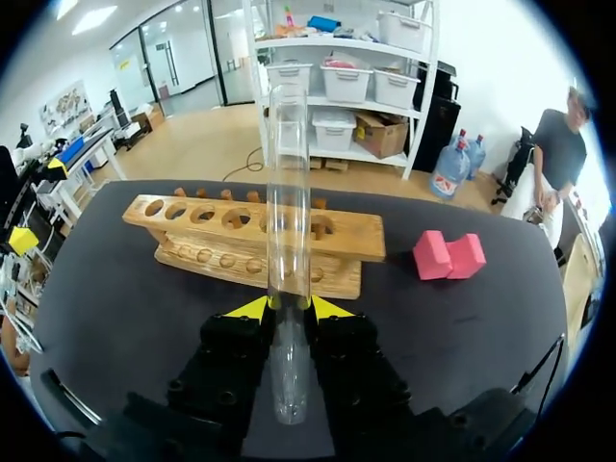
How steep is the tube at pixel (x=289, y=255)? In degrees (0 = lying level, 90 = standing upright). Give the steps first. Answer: Ends: lower (x=293, y=424); upper (x=288, y=84)
Axis, upper to lower (right, down, forward): [0.03, 0.99, -0.15]
Up: [0.01, -0.59, -0.81]
Result: 27 degrees
